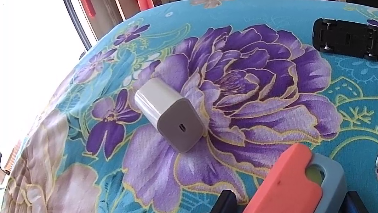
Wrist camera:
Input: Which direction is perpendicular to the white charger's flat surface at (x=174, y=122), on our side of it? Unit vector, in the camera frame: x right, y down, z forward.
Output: x=0.52, y=0.38, z=-0.76
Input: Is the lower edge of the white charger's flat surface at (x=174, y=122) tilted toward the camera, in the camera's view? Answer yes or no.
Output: No
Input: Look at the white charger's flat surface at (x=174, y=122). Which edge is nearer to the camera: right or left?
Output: The left edge
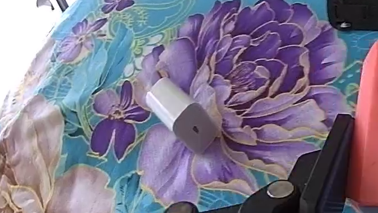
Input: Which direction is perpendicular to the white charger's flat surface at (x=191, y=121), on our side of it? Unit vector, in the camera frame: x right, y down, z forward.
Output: x=0.53, y=0.41, z=-0.74
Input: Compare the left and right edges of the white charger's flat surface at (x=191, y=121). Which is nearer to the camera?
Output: The left edge
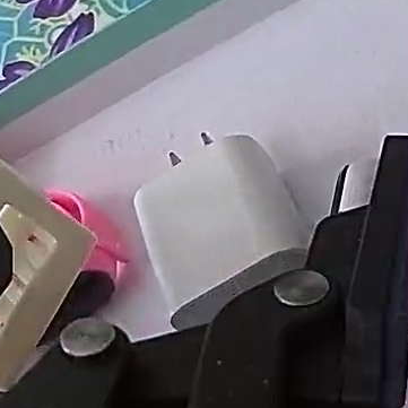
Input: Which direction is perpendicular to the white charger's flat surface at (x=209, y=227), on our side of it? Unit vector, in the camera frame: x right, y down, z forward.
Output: x=-0.50, y=-0.42, z=-0.75
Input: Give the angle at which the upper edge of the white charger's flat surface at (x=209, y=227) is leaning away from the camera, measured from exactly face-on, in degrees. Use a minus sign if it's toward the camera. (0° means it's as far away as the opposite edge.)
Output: 27
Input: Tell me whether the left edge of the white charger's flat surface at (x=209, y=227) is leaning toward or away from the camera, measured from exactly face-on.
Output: Away from the camera
